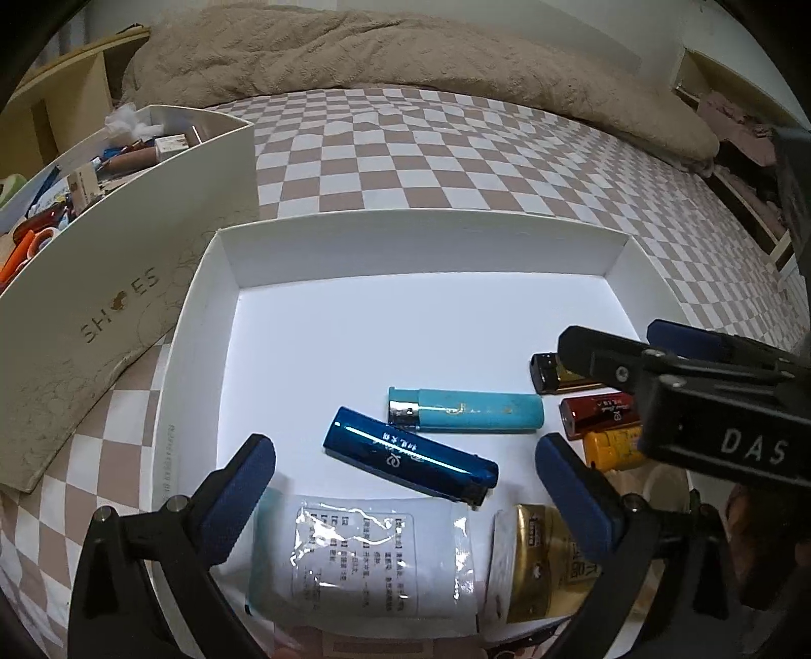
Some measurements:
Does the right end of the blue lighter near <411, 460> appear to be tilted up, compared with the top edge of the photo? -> Nope.
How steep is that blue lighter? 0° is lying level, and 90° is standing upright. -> 2 degrees.
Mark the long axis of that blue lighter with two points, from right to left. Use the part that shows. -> <494, 488> and <329, 428>
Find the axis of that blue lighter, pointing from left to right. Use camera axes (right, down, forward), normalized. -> x=0.94, y=0.33, z=-0.14
